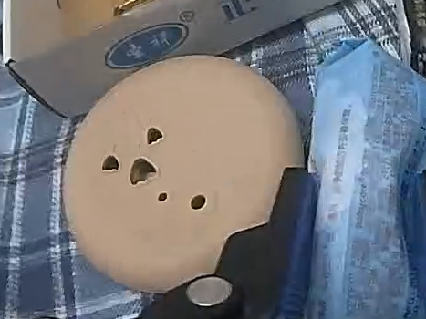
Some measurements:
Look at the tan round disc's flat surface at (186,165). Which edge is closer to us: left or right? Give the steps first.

Normal (right, down, forward): x=-0.35, y=-0.45, z=-0.83
Result: right

